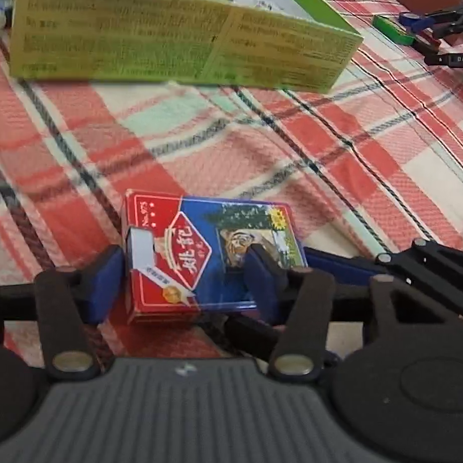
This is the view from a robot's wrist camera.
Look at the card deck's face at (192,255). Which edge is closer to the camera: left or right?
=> left
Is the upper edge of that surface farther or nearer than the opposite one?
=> farther
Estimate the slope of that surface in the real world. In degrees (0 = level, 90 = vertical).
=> 2°
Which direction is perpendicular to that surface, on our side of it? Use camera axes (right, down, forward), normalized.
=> (0.39, -0.50, -0.78)
